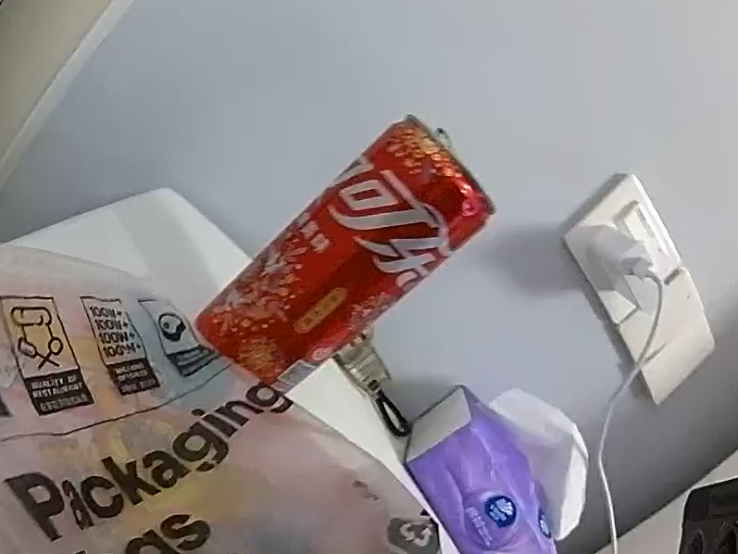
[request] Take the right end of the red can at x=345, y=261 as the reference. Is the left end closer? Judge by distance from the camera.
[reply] No
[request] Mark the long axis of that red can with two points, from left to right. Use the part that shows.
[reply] x=230, y=367 and x=456, y=156
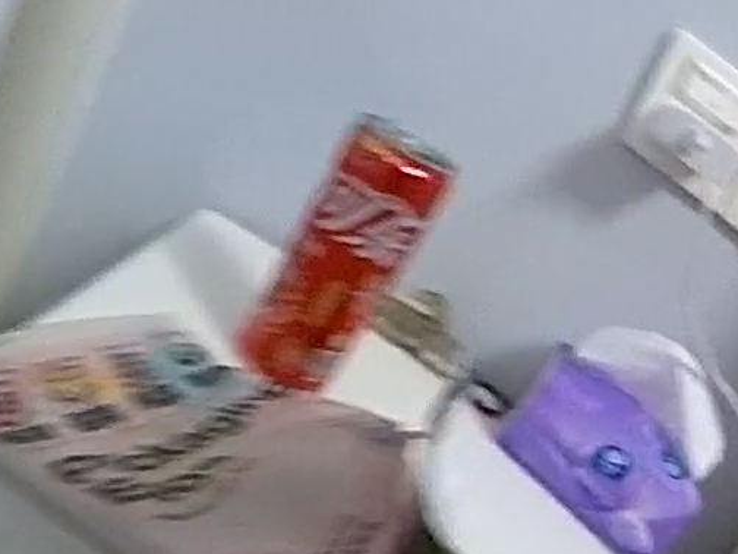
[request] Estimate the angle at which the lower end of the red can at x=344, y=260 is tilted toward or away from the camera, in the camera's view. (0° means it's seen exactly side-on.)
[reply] Away by 19°
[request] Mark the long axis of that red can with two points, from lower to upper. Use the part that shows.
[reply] x=268, y=379 and x=415, y=139
